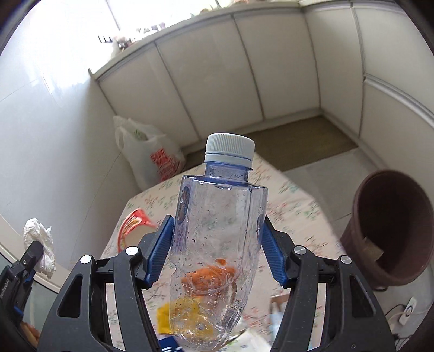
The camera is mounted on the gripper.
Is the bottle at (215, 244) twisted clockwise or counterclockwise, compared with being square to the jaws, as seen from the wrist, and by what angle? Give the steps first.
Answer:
Ends: upper (230, 133); lower (198, 350)
Axis, lower to upper (right, down, forward): x=0.14, y=-0.98, z=0.13
Fingers: x=0.00, y=-0.25, z=0.97
Result: 8 deg CW
